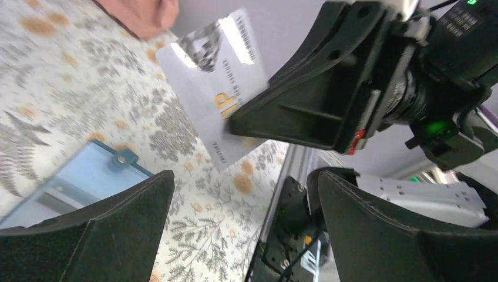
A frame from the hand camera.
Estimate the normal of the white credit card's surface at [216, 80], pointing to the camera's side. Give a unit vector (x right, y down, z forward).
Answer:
x=0.50, y=0.41, z=-0.77
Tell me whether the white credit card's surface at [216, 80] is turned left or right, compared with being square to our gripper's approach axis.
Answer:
Right
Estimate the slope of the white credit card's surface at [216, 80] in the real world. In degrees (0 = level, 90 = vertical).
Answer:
57 deg
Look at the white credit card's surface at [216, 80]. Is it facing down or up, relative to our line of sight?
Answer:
Down
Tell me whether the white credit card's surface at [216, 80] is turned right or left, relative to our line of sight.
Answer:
Right
